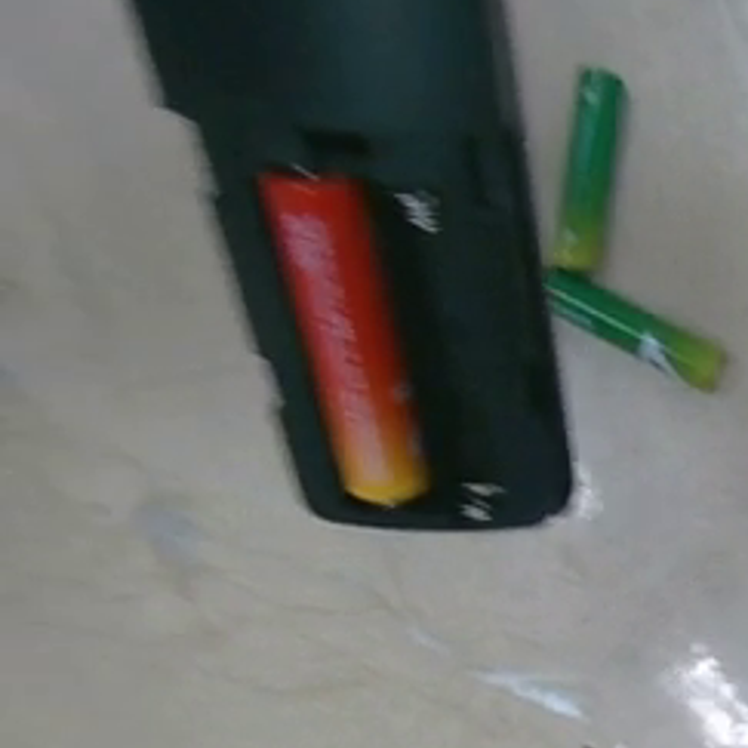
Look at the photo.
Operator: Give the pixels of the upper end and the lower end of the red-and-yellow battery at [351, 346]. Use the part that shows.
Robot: [309, 173] and [390, 505]
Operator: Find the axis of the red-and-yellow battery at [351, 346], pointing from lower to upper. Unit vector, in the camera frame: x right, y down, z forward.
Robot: x=-0.16, y=-0.91, z=-0.37
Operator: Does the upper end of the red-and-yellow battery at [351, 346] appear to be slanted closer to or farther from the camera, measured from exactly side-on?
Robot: closer to the camera
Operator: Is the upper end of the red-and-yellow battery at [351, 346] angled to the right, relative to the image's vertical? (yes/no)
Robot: no
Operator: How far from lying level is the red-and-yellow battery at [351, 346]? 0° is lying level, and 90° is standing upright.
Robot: 29°
